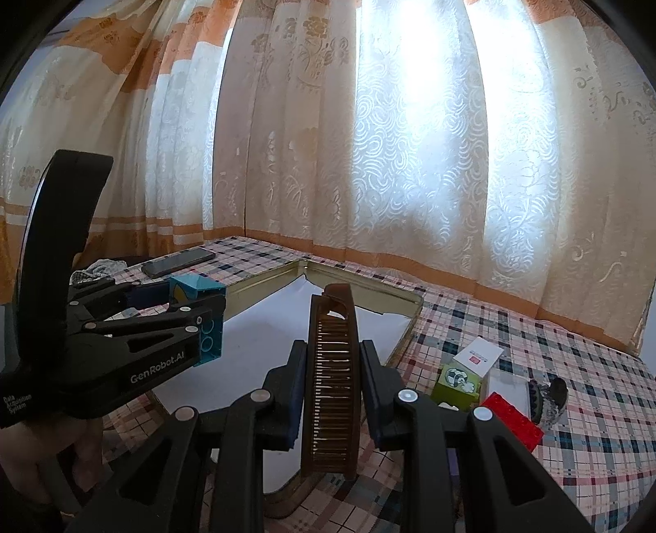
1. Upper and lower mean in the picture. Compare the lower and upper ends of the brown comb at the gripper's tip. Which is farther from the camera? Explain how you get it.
Ends: upper (332,283); lower (331,478)
Axis, lower to upper (right, down, forward): x=0.01, y=-0.74, z=0.68
Result: the upper end
